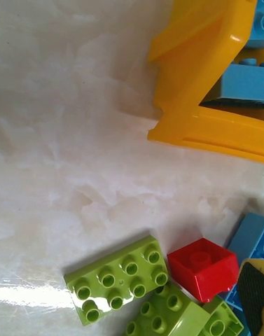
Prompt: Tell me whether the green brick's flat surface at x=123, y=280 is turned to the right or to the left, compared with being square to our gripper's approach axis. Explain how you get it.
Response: Normal (right, down, forward): (0.37, 0.00, -0.93)
Fingers: (-0.10, -0.43, 0.90)
Result: To the right.

